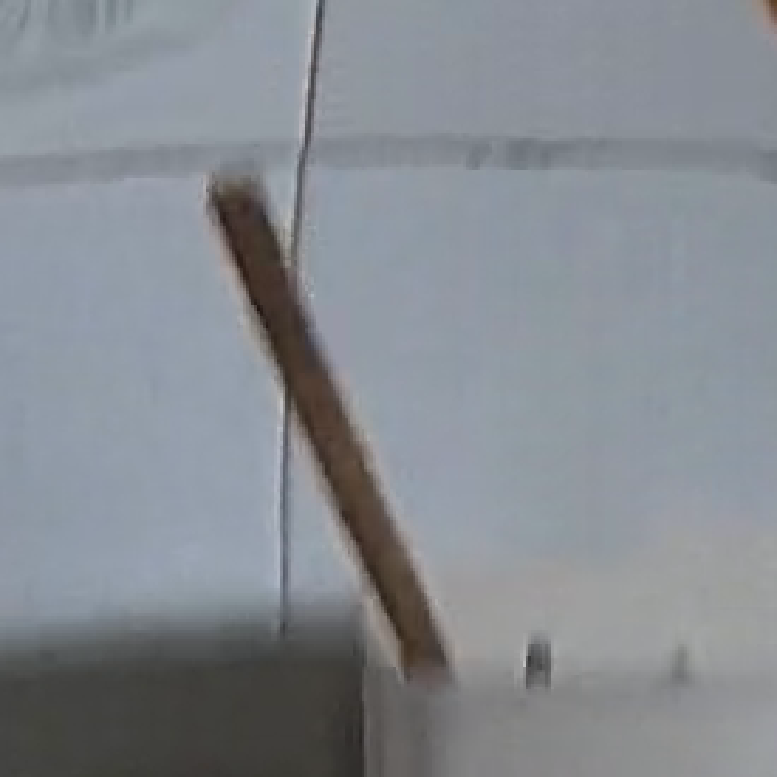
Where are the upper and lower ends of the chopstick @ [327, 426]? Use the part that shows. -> [225, 172] and [438, 680]
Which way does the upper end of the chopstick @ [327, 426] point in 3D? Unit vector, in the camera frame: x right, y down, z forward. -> [-0.34, -0.81, -0.48]
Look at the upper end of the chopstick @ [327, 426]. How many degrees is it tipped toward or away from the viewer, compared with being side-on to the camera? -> 29° toward the viewer
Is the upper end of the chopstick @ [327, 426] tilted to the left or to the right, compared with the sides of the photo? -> To the left
